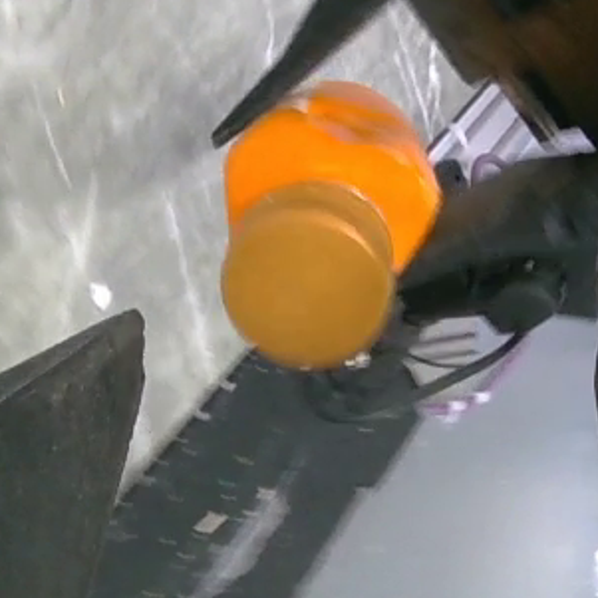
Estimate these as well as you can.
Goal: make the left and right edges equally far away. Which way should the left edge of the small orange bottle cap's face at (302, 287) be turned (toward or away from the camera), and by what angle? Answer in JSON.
{"turn": "toward", "degrees": 7}
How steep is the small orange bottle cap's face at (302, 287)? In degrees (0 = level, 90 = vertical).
59°
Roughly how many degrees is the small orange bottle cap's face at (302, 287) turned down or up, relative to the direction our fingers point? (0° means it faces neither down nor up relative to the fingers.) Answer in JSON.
{"direction": "up", "degrees": 29}
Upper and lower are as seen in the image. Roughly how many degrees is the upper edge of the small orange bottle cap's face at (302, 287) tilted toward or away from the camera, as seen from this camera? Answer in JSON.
{"direction": "toward", "degrees": 25}
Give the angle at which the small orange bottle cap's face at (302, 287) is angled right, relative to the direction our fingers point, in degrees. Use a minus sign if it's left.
1
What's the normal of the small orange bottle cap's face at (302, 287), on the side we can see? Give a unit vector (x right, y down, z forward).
[-0.11, 0.43, -0.90]
